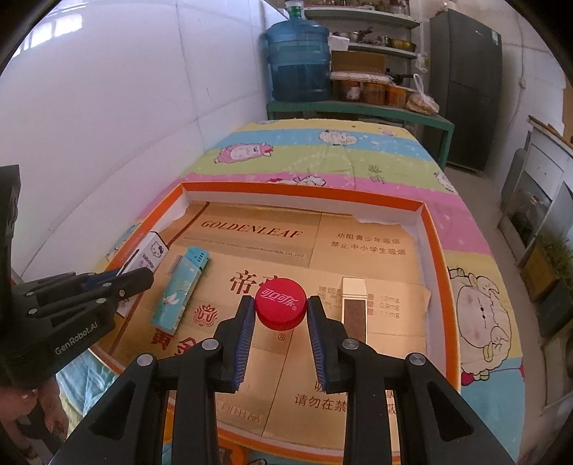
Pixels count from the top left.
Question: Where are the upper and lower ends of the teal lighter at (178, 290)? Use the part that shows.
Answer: (199, 247) and (160, 334)

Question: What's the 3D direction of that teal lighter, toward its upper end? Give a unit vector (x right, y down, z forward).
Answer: (0.19, -0.73, 0.65)

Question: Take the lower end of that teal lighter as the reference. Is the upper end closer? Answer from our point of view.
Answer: No.

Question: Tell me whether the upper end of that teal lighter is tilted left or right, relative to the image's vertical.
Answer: Right.

